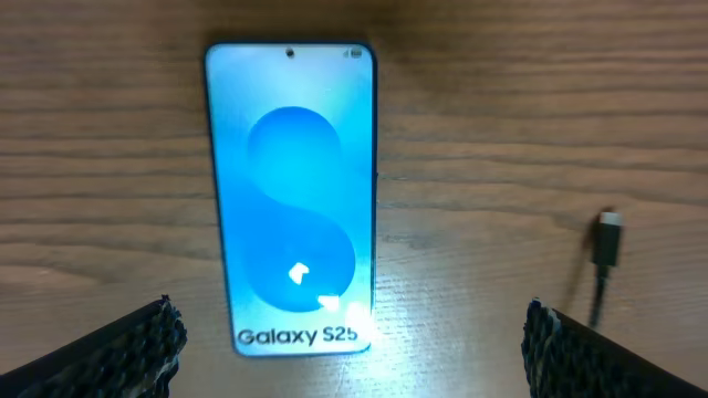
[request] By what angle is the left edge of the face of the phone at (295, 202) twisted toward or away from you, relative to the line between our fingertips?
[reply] Toward by 5°.
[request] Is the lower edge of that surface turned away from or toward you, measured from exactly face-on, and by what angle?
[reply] Away by 16°.
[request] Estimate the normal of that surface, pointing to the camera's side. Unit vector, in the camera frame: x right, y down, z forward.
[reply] [0.08, 0.26, -0.96]
